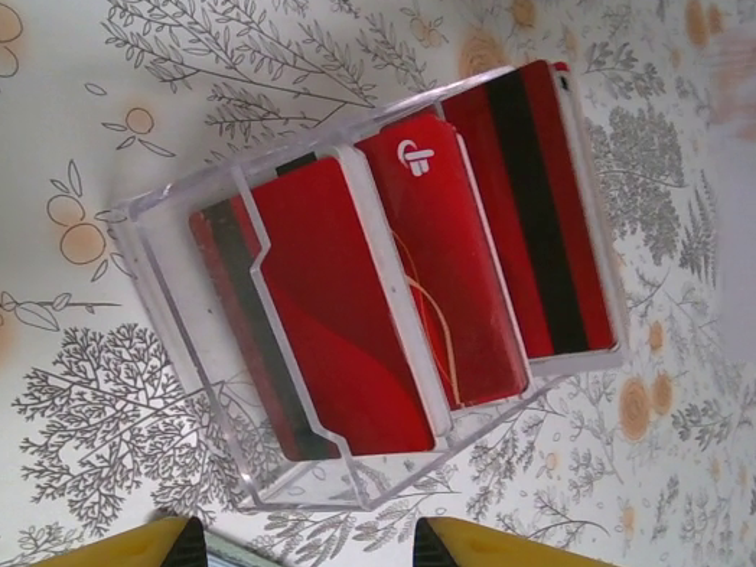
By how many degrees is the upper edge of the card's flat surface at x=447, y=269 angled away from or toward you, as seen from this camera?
12 deg toward
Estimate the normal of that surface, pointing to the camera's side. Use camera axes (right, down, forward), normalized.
x=-0.12, y=0.23, z=-0.97
